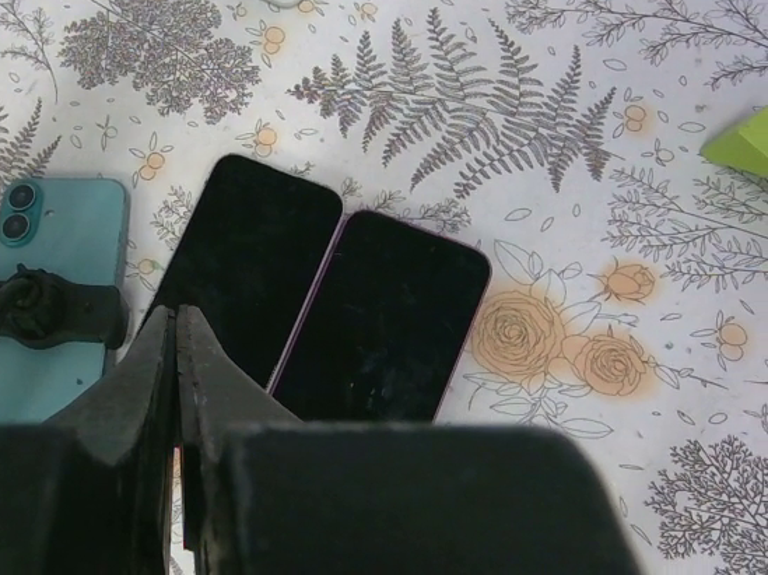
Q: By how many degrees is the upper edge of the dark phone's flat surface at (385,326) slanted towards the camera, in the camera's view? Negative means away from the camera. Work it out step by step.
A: Normal (right, down, forward): [0.12, -0.13, -0.98]
Result: -4
